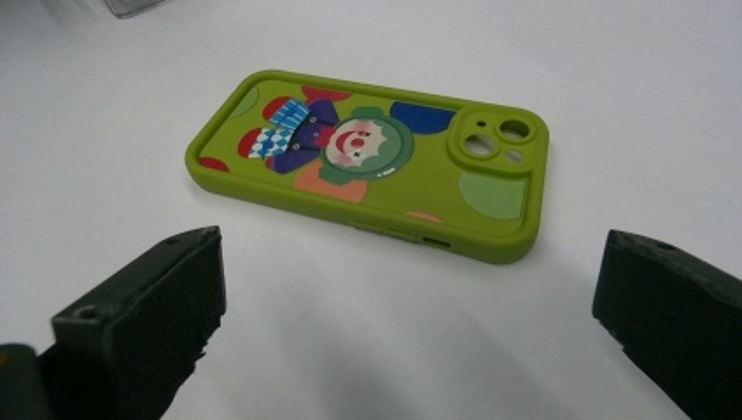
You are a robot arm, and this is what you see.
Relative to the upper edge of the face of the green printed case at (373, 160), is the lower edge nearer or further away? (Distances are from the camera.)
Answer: Nearer
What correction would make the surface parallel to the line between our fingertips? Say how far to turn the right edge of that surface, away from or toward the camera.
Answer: Turn it away from the camera by 5°
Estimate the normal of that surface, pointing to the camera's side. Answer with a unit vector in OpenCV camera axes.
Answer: x=-0.07, y=-0.57, z=-0.82
